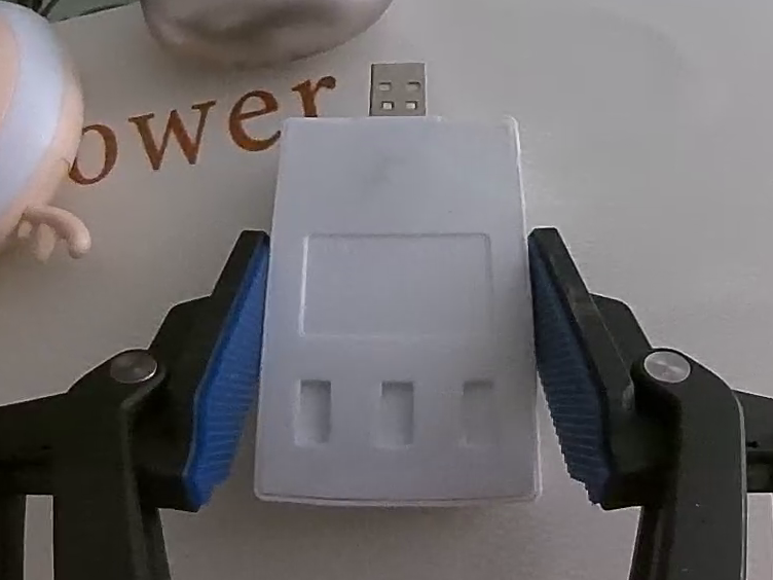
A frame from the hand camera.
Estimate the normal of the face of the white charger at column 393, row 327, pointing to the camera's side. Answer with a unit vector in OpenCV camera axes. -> (-0.05, -0.25, -0.97)
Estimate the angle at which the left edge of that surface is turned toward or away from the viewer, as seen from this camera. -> Away by 2 degrees.
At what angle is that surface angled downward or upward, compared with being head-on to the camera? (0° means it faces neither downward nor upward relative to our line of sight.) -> Up by 11 degrees.
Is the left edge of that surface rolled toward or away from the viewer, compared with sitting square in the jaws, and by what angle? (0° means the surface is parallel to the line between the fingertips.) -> Away by 2 degrees.
